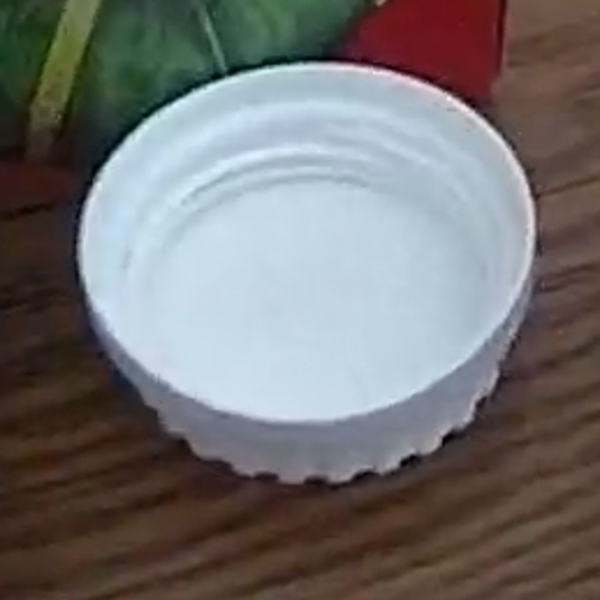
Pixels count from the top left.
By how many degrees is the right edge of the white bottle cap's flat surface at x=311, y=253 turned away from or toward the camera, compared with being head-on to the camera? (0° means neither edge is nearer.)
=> 5 degrees toward
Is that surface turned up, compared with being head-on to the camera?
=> yep
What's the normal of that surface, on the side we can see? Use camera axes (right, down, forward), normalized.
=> x=-0.07, y=-0.59, z=-0.81
